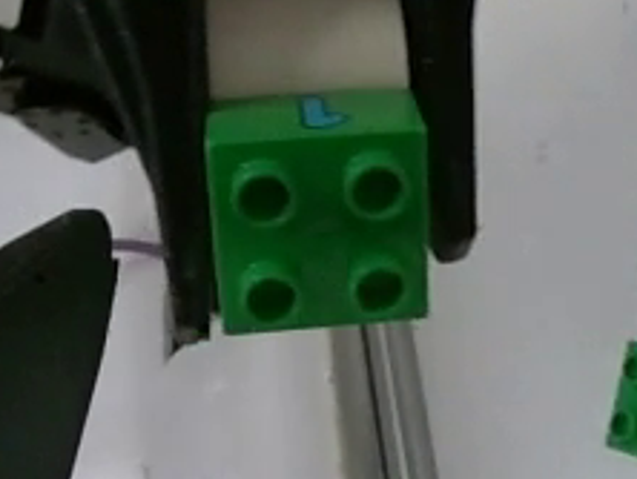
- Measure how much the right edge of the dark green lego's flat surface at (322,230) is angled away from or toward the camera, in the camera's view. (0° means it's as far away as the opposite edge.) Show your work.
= Normal (right, down, forward): (0.07, 0.32, -0.94)
Result: away from the camera by 4°
